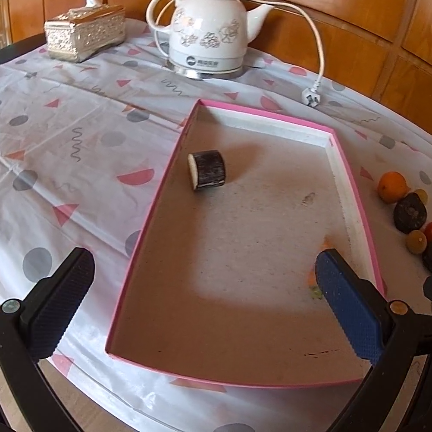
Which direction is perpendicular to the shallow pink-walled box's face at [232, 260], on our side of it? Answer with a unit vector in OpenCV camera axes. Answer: [0.15, -0.60, -0.79]
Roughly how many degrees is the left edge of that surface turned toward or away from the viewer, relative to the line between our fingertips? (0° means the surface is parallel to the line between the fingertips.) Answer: toward by 6°
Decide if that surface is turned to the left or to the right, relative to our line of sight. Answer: right
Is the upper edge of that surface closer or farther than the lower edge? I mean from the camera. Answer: farther
